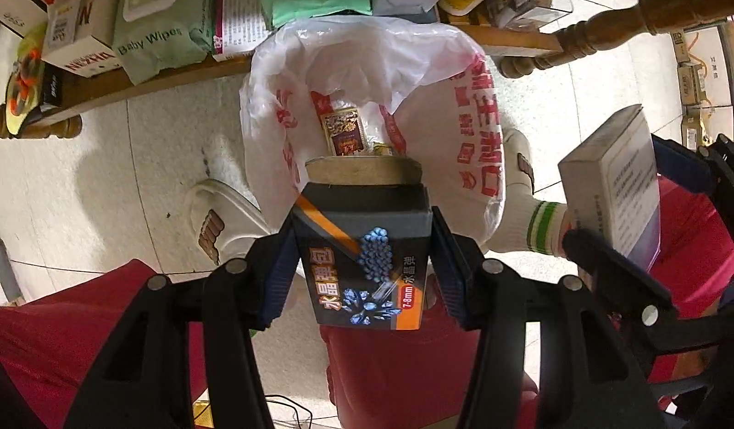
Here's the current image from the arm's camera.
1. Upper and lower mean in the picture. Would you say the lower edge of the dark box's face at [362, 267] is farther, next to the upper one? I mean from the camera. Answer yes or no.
Yes
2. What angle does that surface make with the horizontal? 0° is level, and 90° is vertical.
21 degrees
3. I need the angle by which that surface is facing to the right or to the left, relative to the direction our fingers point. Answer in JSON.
{"direction": "left", "degrees": 5}
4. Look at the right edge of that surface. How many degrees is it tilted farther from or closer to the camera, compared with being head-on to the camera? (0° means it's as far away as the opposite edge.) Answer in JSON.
{"direction": "closer", "degrees": 7}
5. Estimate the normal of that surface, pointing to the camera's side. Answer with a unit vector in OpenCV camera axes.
[-0.08, 0.49, -0.87]
